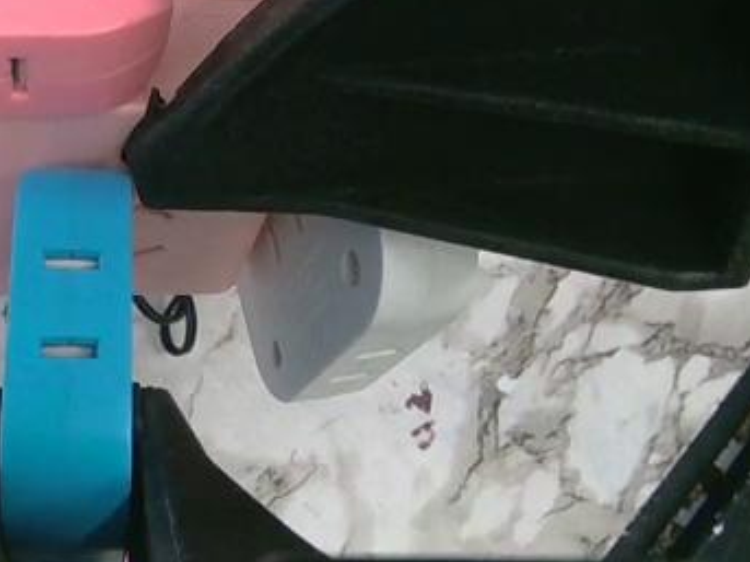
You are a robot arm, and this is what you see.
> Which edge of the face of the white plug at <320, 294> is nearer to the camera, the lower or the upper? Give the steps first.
Normal (right, down, forward): x=-0.84, y=0.14, z=-0.53
Result: The upper edge
